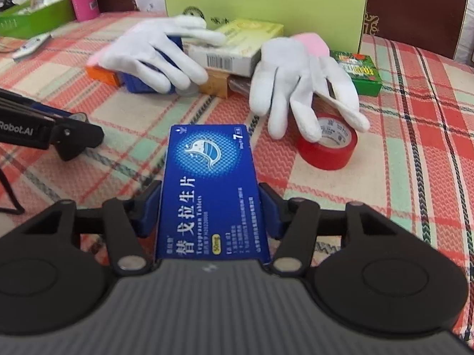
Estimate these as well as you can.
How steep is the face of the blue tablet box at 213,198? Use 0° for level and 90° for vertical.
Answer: 3 deg.
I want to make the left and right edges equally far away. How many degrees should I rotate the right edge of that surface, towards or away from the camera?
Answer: 0 deg.
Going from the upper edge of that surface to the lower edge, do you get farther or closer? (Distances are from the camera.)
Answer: Closer.
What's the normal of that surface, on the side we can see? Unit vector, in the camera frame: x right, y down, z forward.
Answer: [0.06, -0.64, -0.76]
